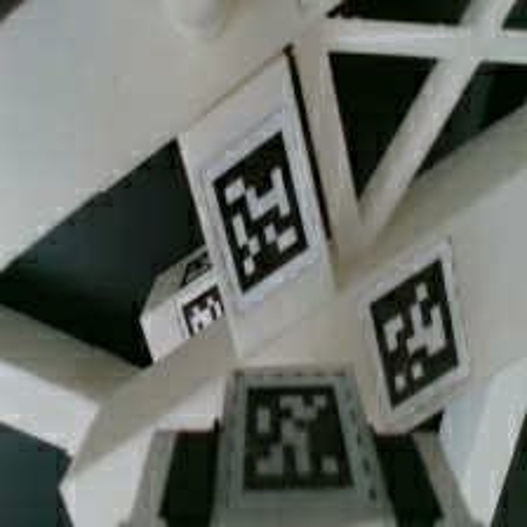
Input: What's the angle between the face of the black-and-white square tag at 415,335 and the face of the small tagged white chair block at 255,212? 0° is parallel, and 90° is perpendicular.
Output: 2°
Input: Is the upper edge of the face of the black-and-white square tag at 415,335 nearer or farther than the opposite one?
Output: nearer
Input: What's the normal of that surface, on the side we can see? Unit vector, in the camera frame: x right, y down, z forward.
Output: [0.00, 0.27, -0.96]
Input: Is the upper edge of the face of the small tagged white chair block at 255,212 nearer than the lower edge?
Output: yes
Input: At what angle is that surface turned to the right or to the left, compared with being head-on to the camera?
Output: to the left by 1°
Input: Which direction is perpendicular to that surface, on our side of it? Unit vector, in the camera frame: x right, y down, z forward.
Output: [0.00, 0.24, -0.97]
